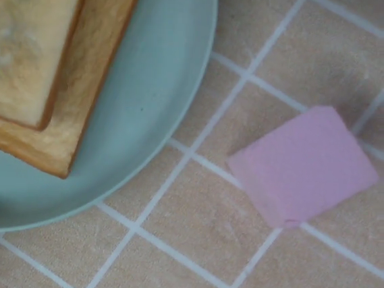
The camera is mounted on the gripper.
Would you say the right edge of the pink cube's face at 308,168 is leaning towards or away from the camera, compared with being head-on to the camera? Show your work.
Normal (right, down, forward): (0.10, -0.13, -0.99)
Result: Away.

